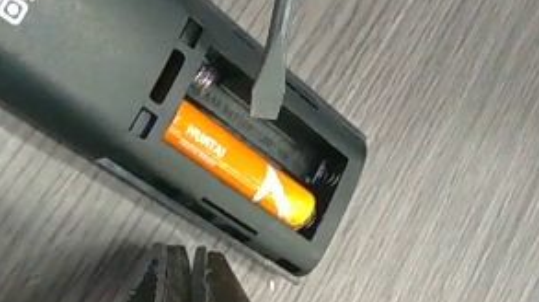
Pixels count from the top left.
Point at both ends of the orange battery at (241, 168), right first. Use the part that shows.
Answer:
(311, 219) and (171, 117)
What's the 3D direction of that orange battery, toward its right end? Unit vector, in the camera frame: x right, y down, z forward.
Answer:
x=0.65, y=0.51, z=0.57
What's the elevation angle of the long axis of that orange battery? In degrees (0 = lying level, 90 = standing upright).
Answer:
0 degrees
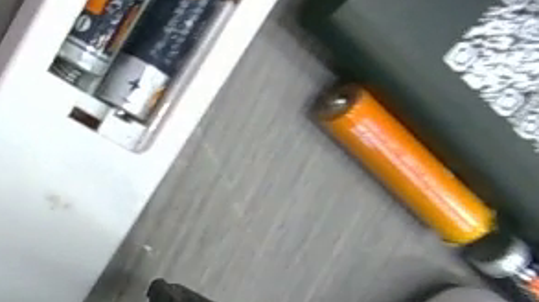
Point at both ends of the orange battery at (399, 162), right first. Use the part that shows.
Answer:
(479, 238) and (326, 91)
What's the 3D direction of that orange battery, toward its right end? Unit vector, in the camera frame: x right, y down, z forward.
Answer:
x=0.63, y=0.61, z=0.48
